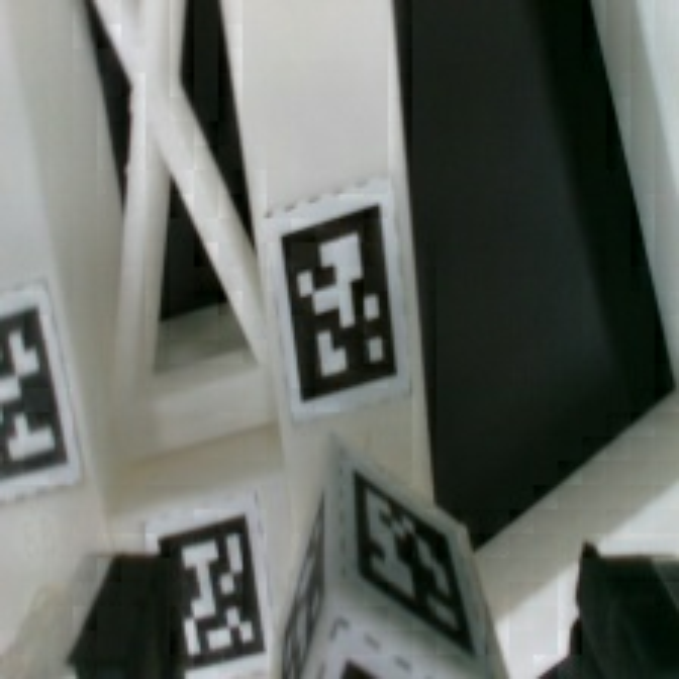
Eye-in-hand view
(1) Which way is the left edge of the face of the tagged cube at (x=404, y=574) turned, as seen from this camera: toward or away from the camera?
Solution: Toward the camera
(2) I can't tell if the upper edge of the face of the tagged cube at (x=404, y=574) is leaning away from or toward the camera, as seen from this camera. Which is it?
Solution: Away from the camera
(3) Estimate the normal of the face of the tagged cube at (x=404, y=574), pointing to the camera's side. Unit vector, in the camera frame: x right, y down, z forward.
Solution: x=0.40, y=-0.87, z=-0.29
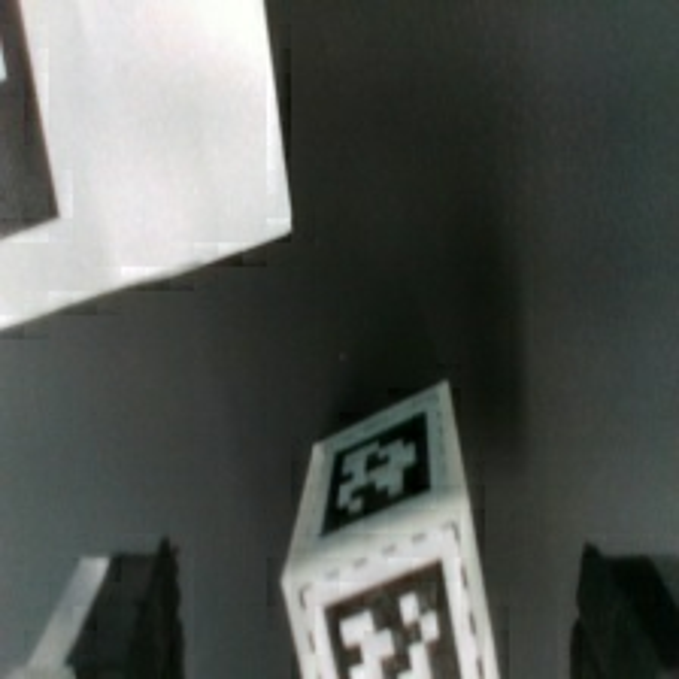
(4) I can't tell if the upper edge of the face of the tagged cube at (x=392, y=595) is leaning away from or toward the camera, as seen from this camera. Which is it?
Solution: Toward the camera
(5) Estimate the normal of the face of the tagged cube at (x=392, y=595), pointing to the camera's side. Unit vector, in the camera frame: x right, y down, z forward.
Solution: x=-0.11, y=0.29, z=-0.95
